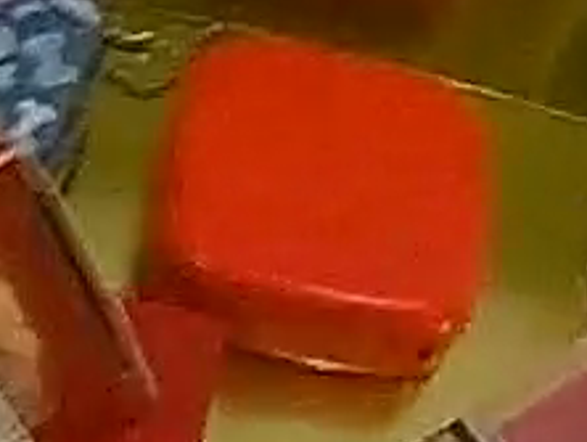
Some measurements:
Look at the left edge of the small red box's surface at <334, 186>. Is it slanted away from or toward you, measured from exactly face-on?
Toward
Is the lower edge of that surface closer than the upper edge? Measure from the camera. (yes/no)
Yes
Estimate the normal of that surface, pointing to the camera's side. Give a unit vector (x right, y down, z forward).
x=0.20, y=-0.52, z=-0.83
